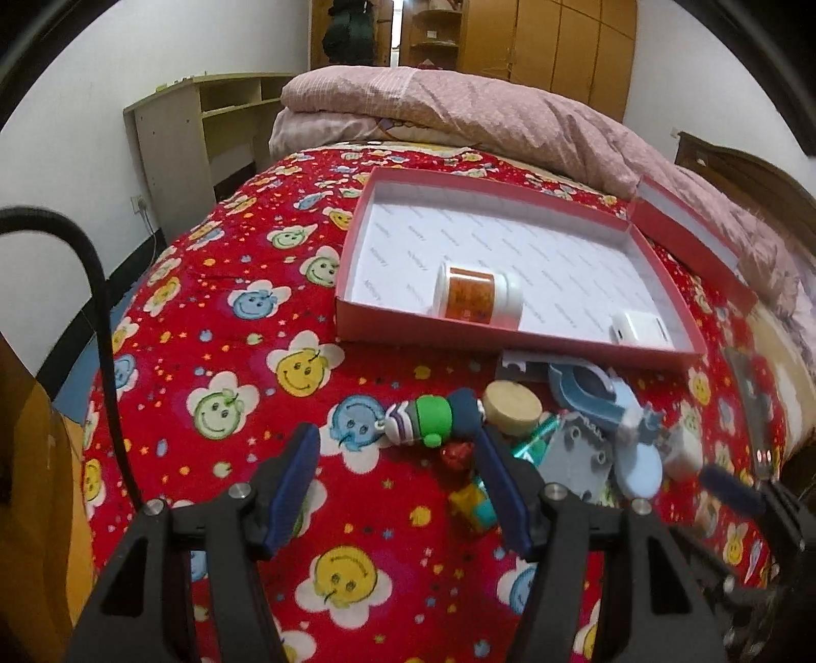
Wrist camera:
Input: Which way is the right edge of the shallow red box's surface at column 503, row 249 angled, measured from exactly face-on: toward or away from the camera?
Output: away
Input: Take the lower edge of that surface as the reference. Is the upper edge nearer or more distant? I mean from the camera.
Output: more distant
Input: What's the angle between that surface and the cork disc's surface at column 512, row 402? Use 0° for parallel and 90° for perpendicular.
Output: 20 degrees
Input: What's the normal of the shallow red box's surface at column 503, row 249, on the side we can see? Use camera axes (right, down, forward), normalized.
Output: (0.10, -0.61, -0.79)
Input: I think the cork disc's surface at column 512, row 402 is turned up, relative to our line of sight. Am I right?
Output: yes
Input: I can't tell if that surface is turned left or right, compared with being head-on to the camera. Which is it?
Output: right
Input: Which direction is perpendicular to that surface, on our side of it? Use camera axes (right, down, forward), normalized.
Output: (0.22, -0.82, -0.53)
